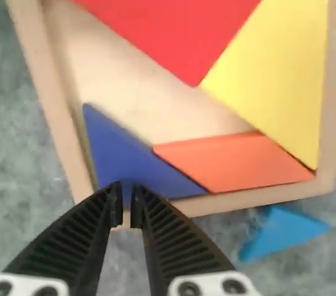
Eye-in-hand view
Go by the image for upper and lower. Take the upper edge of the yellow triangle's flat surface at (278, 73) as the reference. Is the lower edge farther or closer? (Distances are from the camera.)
Farther.
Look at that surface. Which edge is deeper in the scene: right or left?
Right.
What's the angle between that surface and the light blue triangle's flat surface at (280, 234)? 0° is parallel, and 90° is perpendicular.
7°.
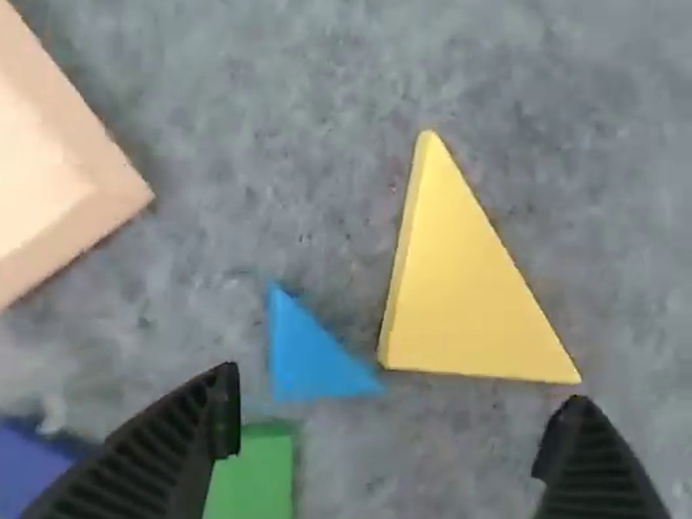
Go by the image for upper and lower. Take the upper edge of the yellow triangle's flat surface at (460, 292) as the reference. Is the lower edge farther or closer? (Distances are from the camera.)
Farther.
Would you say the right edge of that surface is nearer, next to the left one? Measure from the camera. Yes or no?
No.
